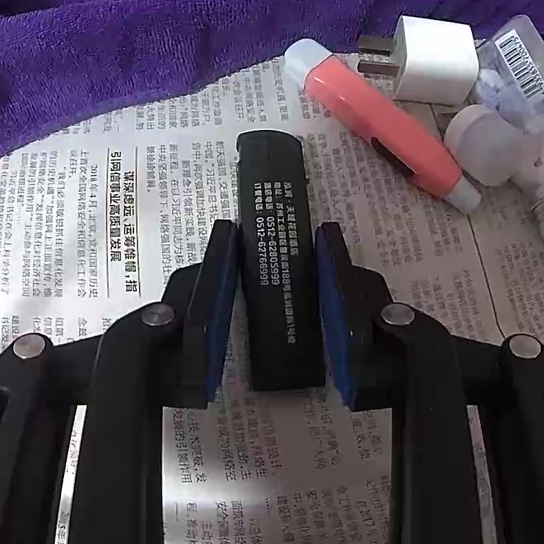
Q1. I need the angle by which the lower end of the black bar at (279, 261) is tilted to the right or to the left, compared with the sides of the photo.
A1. to the right by 5°

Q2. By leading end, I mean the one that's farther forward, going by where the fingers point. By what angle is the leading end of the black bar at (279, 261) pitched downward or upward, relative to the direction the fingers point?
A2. upward by 40°

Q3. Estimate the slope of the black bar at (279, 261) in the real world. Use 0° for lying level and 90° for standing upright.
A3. 6°

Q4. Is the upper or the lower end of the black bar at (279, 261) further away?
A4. the upper end

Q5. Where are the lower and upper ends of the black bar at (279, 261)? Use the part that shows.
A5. (289, 391) and (269, 129)

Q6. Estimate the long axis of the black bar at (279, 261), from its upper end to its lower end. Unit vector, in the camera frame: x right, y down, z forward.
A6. x=0.07, y=0.96, z=-0.26

